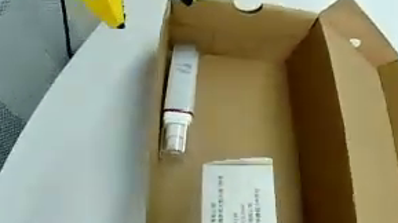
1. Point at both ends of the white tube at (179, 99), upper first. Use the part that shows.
(186, 45) and (174, 153)
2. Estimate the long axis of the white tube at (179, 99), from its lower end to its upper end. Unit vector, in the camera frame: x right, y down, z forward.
(0.07, -0.92, 0.39)
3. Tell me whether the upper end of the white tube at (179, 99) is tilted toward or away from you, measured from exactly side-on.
Away from me
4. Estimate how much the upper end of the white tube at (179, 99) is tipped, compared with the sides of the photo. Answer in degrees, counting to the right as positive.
6
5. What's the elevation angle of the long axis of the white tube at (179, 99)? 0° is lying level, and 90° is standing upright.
3 degrees
